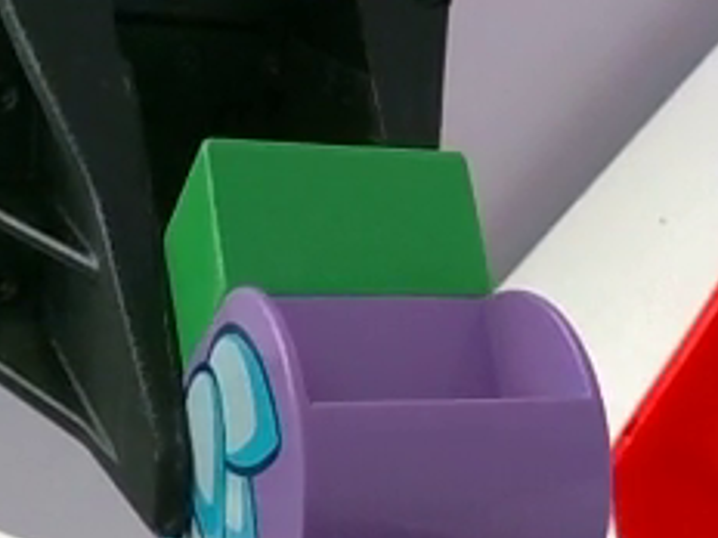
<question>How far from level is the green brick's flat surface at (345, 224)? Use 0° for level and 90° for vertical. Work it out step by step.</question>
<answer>Normal (right, down, forward): x=0.33, y=-0.39, z=-0.86
Up: x=-0.76, y=-0.55, z=-0.35
Result: 75°</answer>
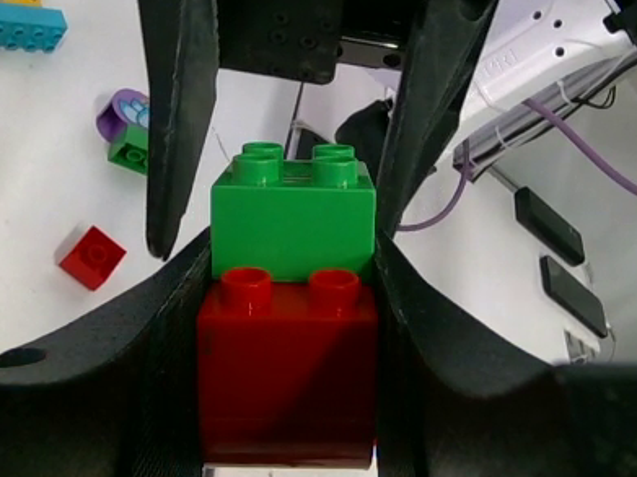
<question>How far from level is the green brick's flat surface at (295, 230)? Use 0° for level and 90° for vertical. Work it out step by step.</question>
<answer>Normal (right, down, forward): x=0.01, y=0.19, z=-0.98
Up: x=0.64, y=-0.44, z=-0.63
Result: 58°</answer>
